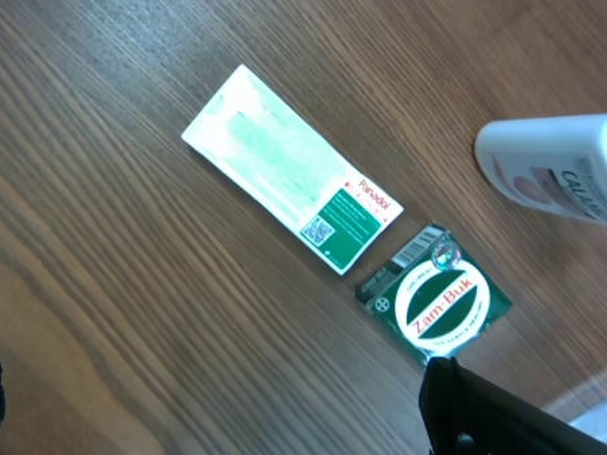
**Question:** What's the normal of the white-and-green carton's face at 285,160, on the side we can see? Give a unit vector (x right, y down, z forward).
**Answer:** x=0.13, y=0.17, z=-0.98

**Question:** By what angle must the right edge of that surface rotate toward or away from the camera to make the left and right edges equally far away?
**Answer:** turn it toward the camera by 5°

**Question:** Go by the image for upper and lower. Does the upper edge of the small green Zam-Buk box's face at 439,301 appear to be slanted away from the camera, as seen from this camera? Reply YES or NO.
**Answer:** NO

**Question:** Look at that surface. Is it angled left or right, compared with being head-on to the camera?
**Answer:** right

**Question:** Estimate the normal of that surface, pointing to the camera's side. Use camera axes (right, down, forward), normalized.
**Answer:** x=0.23, y=0.15, z=-0.96

